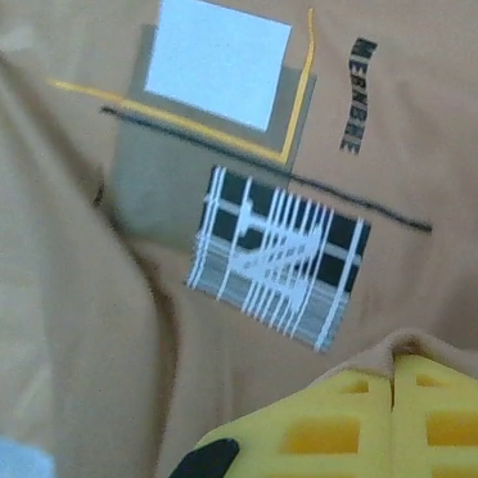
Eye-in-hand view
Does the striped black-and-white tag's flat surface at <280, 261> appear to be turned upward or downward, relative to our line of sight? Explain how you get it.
Normal (right, down, forward): x=-0.57, y=0.21, z=-0.80
Result: down
